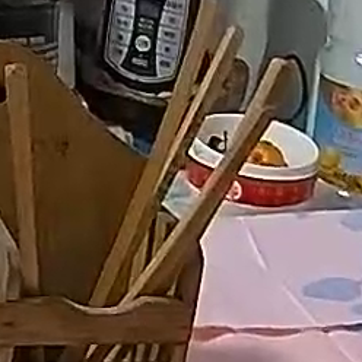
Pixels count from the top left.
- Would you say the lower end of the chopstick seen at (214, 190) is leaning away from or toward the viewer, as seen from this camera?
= away
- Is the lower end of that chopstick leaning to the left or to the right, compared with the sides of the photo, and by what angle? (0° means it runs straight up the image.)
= 32 degrees left
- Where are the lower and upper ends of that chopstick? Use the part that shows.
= (130, 316) and (290, 59)
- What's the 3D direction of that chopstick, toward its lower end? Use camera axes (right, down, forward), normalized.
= [-0.52, 0.79, 0.33]
